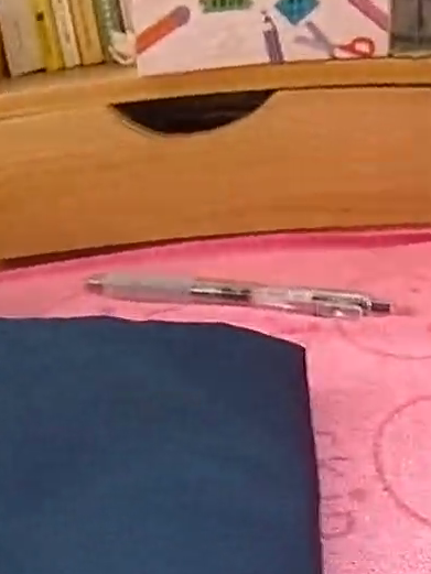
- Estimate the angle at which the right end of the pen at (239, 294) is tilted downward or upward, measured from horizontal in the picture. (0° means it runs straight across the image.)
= 5° down
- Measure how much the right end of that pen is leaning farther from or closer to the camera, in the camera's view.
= 24° closer
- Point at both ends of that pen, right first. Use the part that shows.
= (392, 310) and (86, 283)
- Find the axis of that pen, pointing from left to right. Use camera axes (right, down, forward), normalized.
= [0.91, 0.09, -0.41]
